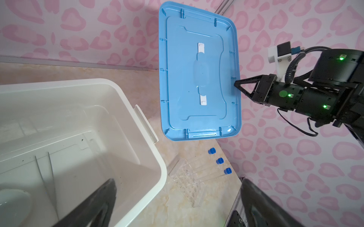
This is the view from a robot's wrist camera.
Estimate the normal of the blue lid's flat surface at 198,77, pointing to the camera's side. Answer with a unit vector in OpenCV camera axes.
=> x=0.39, y=-0.09, z=-0.92
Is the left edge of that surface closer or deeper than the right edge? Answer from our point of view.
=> closer
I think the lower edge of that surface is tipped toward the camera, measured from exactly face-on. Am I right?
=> yes
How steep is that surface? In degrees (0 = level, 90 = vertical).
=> 33°
